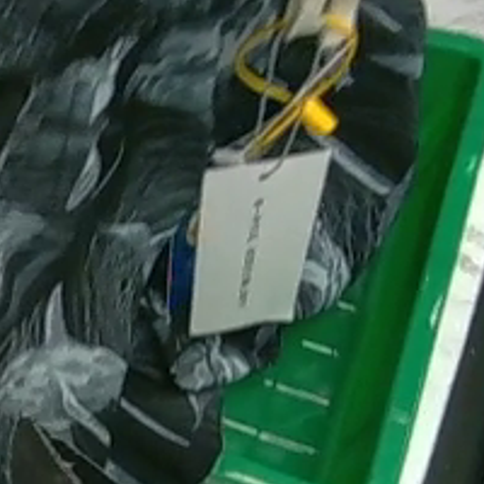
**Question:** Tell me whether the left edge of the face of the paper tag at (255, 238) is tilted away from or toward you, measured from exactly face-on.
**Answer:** Toward

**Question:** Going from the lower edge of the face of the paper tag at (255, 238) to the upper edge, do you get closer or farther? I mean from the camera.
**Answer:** Closer

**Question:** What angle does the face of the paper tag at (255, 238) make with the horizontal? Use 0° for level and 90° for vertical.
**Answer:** 75 degrees

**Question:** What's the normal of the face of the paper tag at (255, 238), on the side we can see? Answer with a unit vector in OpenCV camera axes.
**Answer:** [0.42, 0.67, -0.62]

